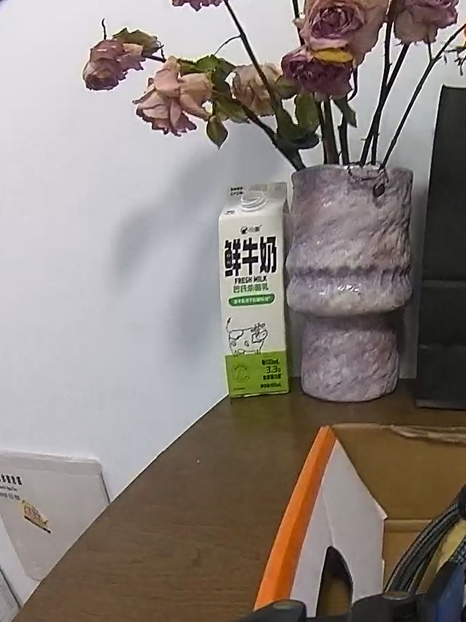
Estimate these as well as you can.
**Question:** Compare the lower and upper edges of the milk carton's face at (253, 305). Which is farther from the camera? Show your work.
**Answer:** Normal (right, down, forward): x=-0.22, y=0.15, z=-0.96
Result: Lower.

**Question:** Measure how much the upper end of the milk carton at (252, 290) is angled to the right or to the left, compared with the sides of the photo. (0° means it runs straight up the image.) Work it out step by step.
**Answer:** Ends: upper (250, 185); lower (261, 395)
Result: Left by 3 deg.

